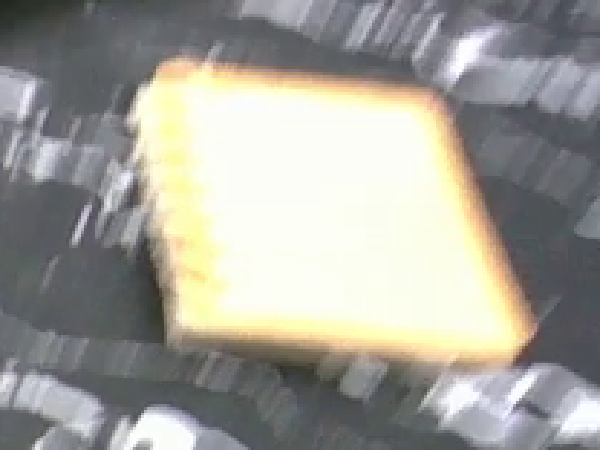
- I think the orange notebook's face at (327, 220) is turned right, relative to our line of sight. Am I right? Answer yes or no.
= yes
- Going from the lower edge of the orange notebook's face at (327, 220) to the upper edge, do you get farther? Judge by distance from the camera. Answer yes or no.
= yes
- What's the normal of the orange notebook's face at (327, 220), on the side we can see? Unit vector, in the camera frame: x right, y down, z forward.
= [0.39, -0.72, -0.57]
